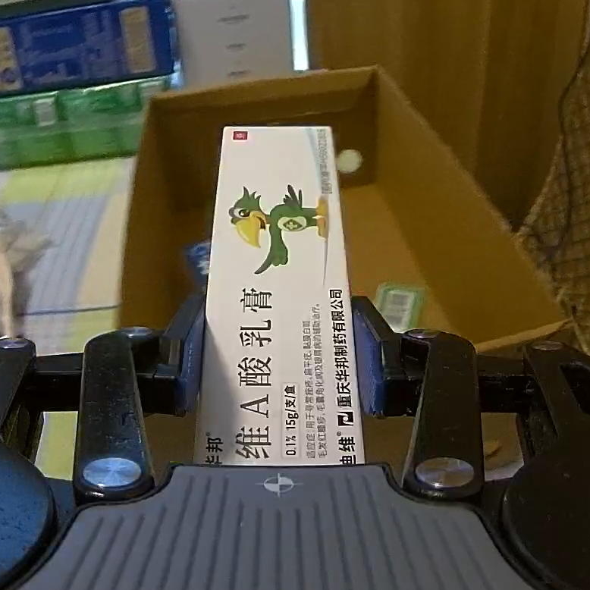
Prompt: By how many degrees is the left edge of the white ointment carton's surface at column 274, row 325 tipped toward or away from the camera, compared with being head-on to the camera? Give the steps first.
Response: Normal (right, down, forward): x=-0.01, y=-0.52, z=-0.85
Result: 3 degrees away from the camera

